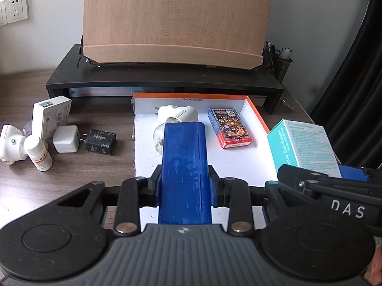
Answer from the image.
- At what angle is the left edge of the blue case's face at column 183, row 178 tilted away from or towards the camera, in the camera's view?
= 2° away
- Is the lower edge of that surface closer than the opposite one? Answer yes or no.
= yes
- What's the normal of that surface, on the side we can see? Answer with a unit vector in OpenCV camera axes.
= [0.00, -0.57, -0.82]
